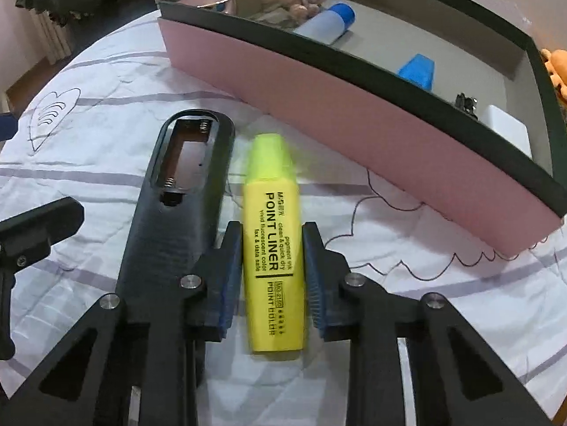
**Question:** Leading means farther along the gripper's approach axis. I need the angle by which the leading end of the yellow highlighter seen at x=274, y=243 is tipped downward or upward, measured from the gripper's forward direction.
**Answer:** 44° up.

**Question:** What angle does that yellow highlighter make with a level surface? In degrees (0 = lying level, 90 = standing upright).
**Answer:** 4°.

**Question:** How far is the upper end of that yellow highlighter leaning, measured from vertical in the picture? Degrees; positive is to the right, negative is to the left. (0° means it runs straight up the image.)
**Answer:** -2

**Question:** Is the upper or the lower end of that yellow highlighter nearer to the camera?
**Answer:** Lower.

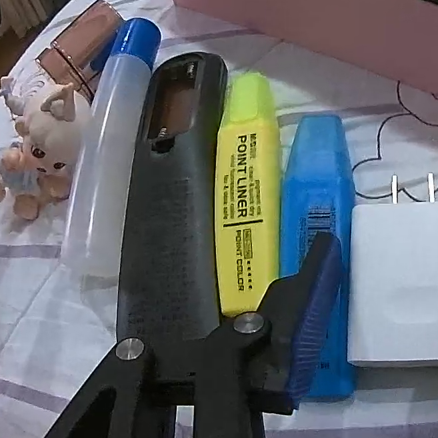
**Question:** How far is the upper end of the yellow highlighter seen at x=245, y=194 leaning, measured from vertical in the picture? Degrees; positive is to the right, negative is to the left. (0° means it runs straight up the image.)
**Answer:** 2

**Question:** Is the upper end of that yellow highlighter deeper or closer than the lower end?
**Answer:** Deeper.

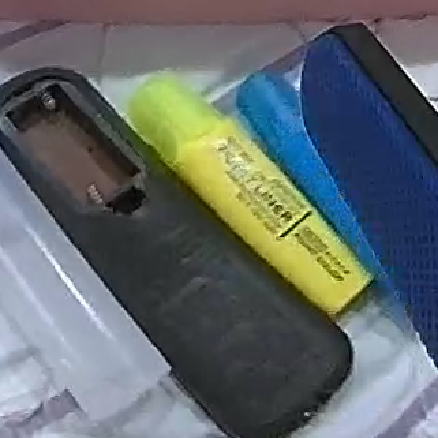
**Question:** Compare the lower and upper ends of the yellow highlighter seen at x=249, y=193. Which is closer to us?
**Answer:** Lower.

